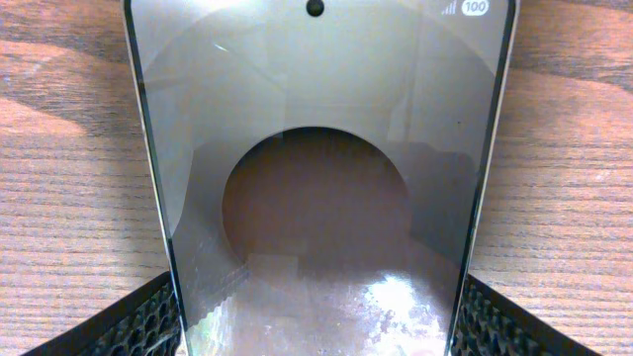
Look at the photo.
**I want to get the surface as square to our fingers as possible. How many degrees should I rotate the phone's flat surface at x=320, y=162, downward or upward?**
turn it 5° downward

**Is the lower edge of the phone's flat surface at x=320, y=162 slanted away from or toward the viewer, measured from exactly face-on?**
away from the viewer

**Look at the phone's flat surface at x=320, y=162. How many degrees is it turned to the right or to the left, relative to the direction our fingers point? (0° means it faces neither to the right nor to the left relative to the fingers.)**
0°

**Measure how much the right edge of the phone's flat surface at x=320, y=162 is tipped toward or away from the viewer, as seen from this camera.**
0°

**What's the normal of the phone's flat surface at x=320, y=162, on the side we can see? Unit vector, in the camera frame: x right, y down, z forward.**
x=-0.01, y=0.37, z=-0.93

